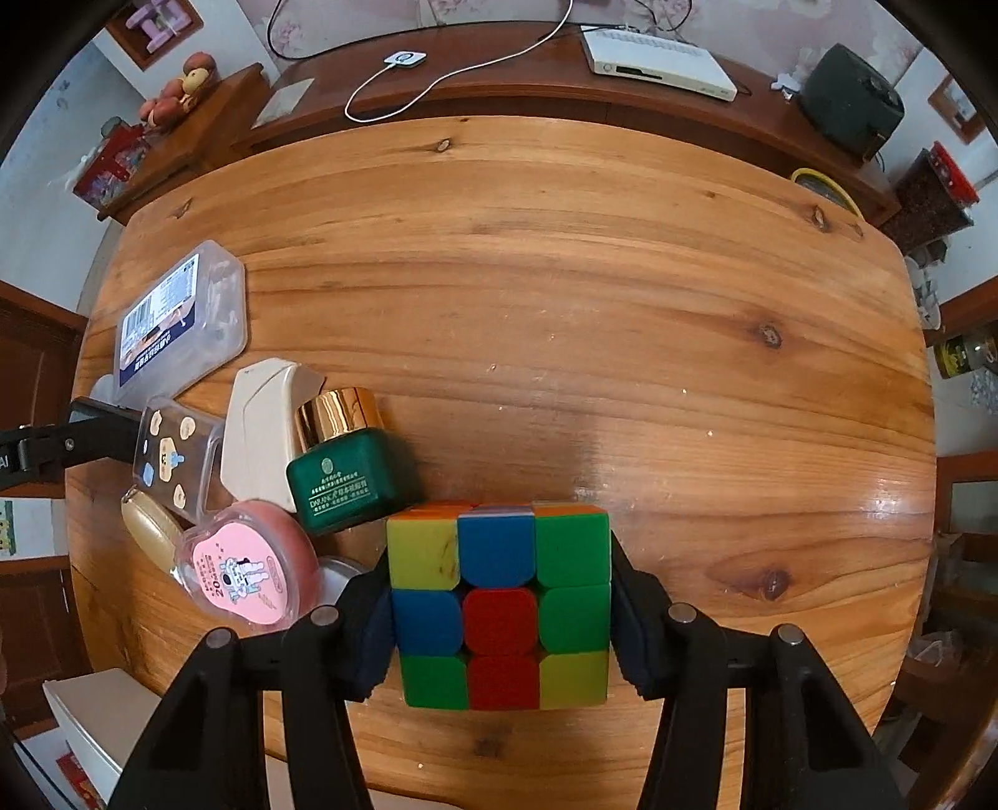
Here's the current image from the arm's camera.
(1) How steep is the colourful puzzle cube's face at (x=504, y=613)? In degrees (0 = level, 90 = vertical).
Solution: 1°
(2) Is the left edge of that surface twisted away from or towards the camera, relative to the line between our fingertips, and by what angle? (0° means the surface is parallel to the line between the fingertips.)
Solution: Away by 2°
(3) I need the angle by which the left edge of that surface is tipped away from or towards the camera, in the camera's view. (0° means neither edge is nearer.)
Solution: Away by 2°
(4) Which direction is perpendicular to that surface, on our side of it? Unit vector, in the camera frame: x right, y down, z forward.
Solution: (-0.05, -0.19, -0.98)
